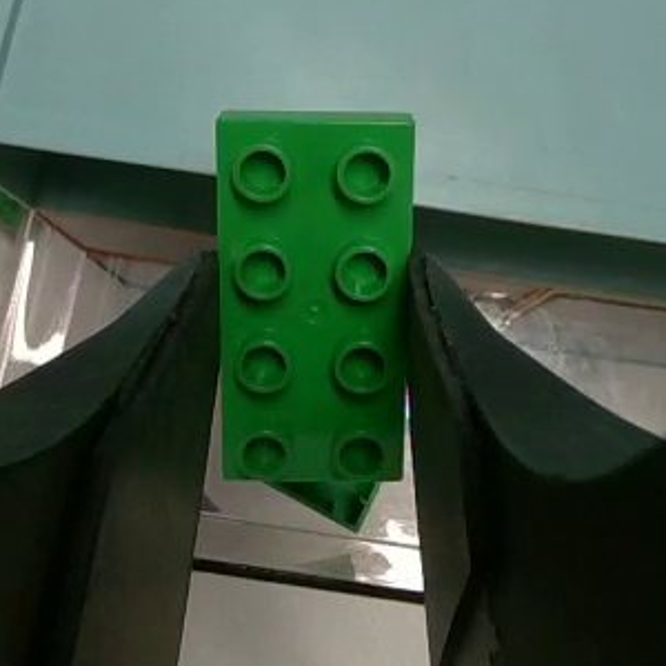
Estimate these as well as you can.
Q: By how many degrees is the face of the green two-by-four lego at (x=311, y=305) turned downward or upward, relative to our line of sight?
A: down by 15 degrees
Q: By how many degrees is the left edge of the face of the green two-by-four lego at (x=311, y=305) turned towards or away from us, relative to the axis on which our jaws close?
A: towards by 5 degrees
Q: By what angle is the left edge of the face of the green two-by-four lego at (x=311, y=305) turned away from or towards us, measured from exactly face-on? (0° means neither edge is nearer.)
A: towards by 2 degrees
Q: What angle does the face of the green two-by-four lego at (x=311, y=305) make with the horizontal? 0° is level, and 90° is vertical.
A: 23 degrees
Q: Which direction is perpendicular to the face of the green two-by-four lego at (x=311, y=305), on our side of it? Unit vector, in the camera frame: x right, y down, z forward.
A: (0.07, 0.29, -0.95)
